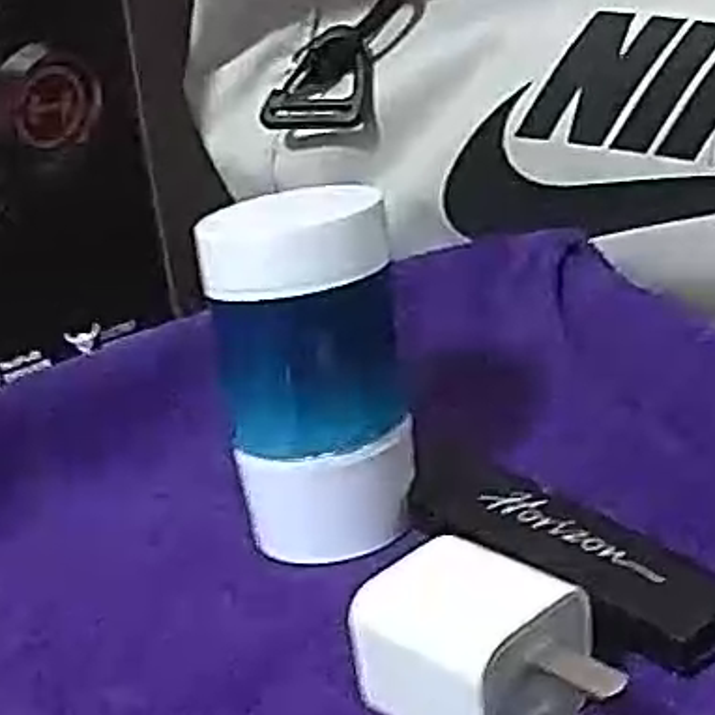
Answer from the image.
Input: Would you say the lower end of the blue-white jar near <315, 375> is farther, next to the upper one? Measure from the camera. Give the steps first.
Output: Ends: lower <344, 561>; upper <289, 190>
Axis, upper to lower (right, down, forward): x=0.13, y=0.93, z=0.34
Result: yes
